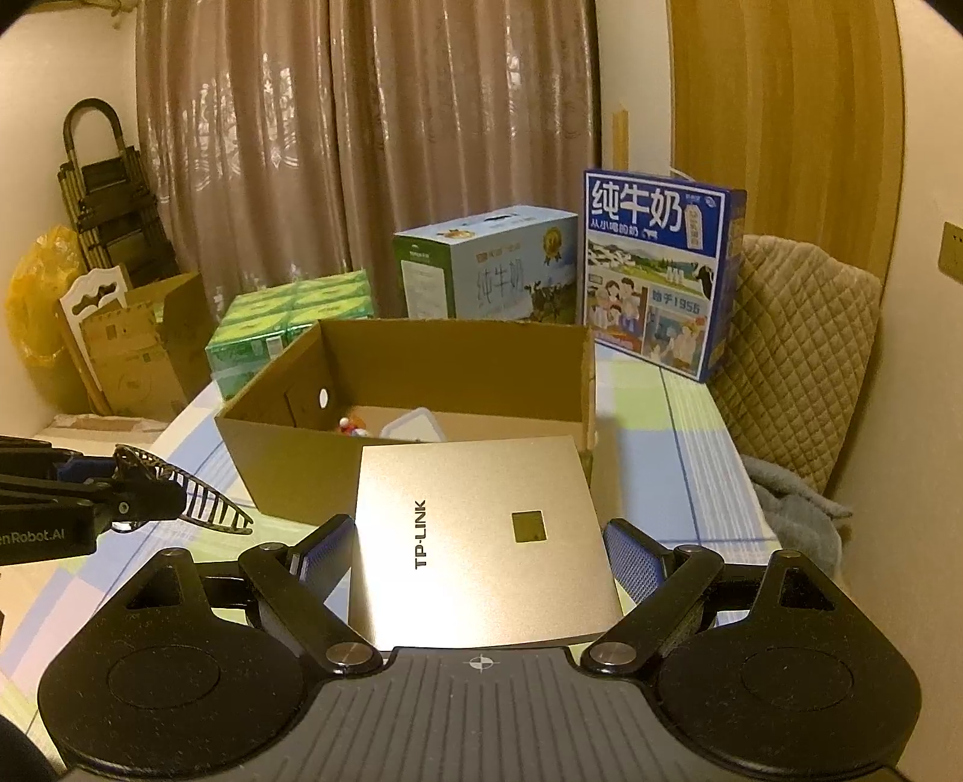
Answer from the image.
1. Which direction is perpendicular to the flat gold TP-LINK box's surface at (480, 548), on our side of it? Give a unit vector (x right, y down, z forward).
(0.02, -0.73, -0.68)
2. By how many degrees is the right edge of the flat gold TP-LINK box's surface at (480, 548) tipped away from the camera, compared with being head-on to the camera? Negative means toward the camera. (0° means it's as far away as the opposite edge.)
1
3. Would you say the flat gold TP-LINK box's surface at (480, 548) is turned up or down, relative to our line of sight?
Up
